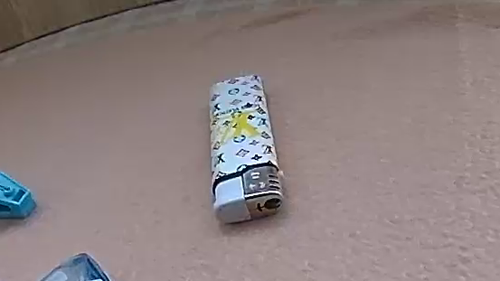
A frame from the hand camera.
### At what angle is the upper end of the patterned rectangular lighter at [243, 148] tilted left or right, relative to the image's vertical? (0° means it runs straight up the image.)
left by 6 deg

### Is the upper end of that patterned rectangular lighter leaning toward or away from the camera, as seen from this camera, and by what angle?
away by 53 deg

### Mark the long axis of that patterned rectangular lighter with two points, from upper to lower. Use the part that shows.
[236, 76] and [251, 220]

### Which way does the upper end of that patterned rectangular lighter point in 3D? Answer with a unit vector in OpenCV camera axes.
[-0.07, -0.60, 0.80]

